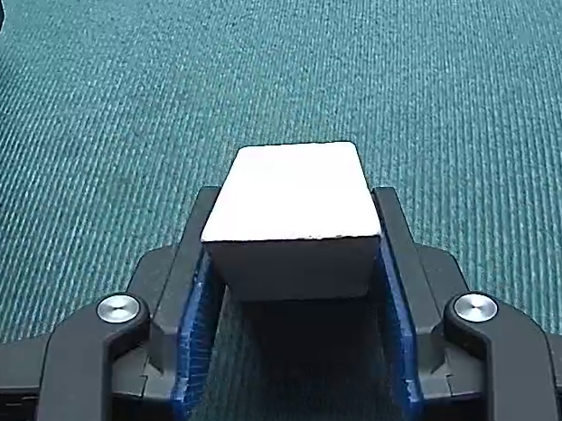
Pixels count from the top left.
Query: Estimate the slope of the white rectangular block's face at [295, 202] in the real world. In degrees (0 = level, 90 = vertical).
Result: 34°
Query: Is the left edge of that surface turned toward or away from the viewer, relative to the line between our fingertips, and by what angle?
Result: away by 3°
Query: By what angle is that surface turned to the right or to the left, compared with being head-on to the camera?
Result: left by 6°
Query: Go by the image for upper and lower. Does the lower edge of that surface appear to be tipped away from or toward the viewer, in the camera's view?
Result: toward
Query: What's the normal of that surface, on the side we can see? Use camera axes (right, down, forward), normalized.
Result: x=-0.06, y=-0.86, z=-0.51
